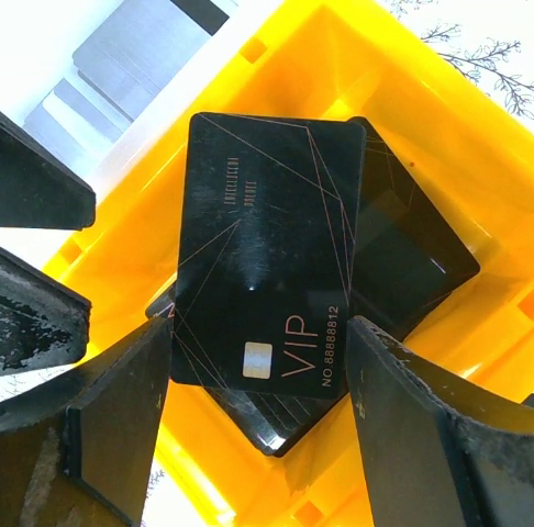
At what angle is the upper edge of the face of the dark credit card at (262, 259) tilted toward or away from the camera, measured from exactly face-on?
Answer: toward the camera by 1°
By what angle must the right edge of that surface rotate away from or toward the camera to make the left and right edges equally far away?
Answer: turn it away from the camera by 5°
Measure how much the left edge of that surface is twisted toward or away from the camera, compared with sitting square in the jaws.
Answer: away from the camera by 5°
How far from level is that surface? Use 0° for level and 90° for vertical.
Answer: 9°
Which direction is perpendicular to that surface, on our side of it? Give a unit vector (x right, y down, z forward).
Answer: [-0.08, 0.02, -1.00]
